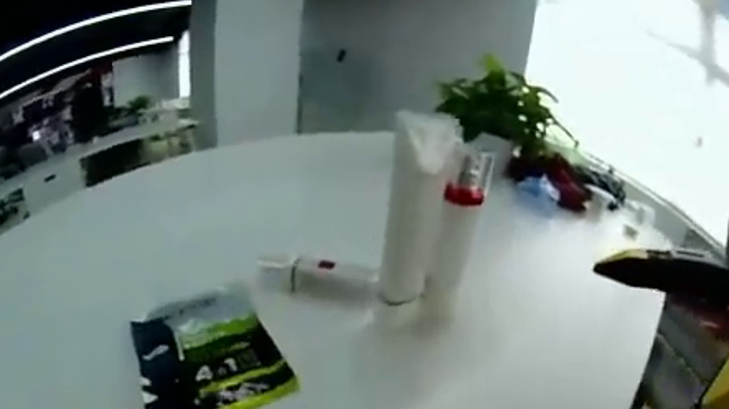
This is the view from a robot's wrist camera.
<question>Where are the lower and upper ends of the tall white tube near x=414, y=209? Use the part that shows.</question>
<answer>x=395, y=306 and x=430, y=113</answer>
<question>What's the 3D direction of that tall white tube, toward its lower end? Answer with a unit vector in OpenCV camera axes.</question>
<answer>(-0.12, 0.95, 0.28)</answer>
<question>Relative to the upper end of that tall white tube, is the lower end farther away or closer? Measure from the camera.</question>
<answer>Farther away</answer>
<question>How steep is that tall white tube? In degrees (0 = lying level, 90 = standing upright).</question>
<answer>86 deg</answer>
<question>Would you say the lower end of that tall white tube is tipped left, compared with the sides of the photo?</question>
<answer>Yes</answer>
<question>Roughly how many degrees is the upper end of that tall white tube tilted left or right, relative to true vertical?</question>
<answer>0 deg</answer>
